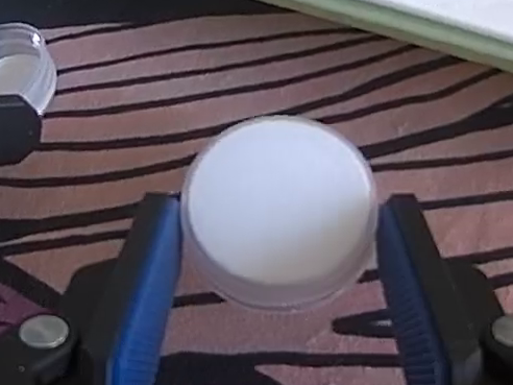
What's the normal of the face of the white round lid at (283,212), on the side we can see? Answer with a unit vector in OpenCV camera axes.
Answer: x=-0.06, y=-0.44, z=-0.90
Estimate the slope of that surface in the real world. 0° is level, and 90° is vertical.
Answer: 8 degrees
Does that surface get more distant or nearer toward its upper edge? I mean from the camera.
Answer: More distant
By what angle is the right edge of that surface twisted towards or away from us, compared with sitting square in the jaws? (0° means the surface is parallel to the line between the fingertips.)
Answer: 2 degrees towards
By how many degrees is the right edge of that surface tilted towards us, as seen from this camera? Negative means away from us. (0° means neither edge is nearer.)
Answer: 2
